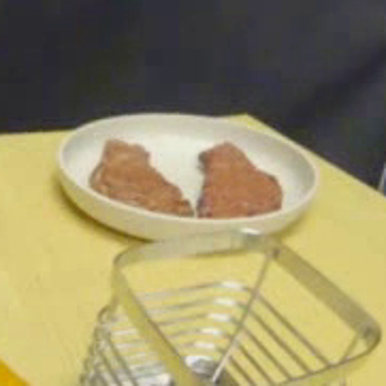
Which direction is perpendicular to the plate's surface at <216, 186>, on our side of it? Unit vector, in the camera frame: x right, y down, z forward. [0.14, -0.88, -0.46]
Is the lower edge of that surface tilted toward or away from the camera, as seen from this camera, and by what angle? 63° toward the camera
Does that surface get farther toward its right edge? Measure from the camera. yes
